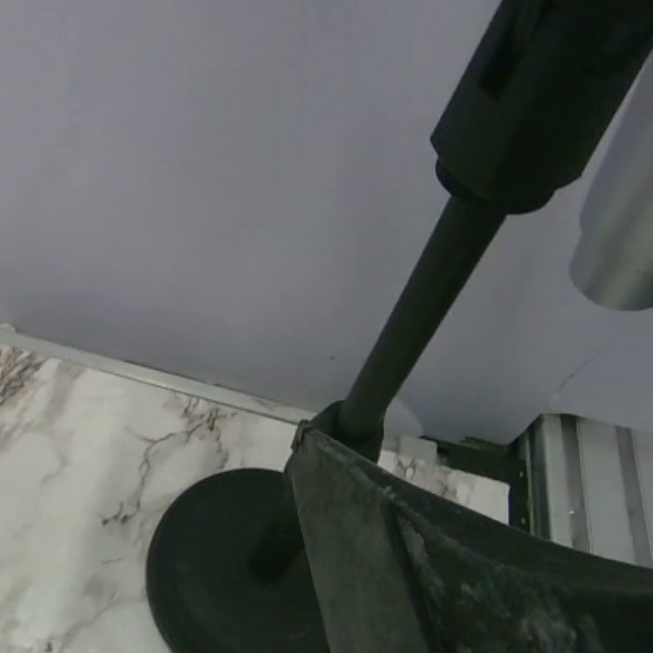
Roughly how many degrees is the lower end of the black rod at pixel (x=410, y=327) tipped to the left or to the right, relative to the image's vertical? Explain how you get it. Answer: Ends: lower (x=342, y=442); upper (x=483, y=201)
Result: 30° to the left
